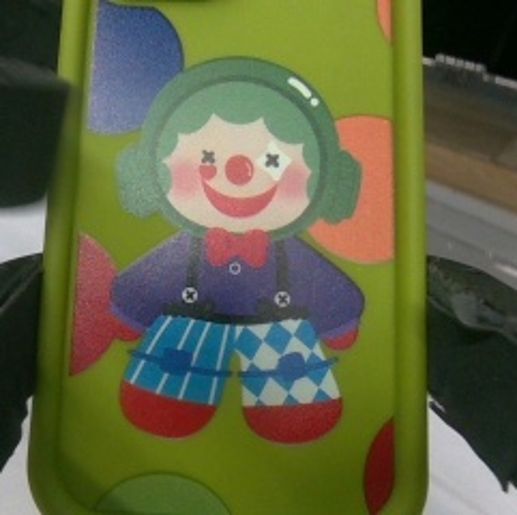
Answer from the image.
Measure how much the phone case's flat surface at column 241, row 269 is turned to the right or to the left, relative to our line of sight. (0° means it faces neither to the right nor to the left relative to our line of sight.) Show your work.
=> Normal (right, down, forward): [0.13, -0.11, -0.99]
Result: right by 5 deg
